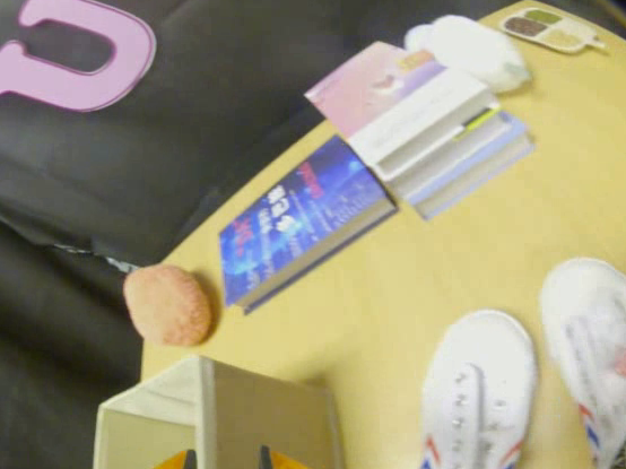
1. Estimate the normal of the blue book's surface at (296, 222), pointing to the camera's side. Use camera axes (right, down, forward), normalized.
(-0.63, -0.45, -0.64)
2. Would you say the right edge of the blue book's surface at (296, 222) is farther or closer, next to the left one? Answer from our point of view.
closer
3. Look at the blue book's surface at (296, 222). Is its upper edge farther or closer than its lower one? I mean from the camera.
farther
